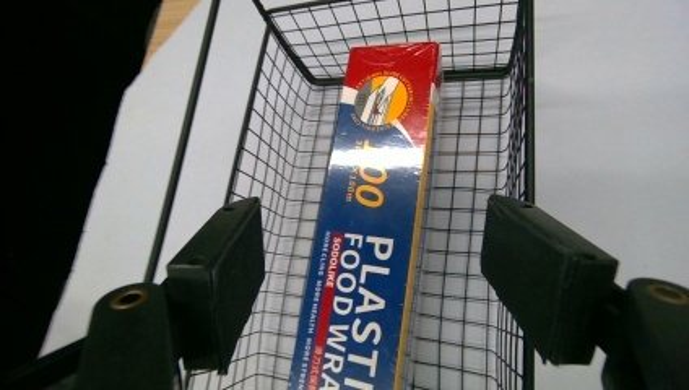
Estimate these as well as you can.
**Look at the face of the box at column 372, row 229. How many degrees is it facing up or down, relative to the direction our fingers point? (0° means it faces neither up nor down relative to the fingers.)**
35° up

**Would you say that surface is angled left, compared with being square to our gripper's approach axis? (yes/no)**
Yes

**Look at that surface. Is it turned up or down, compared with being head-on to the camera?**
Up

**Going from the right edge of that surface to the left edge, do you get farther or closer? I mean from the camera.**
Farther

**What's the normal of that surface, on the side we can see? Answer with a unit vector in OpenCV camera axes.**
[-0.31, -0.27, -0.91]

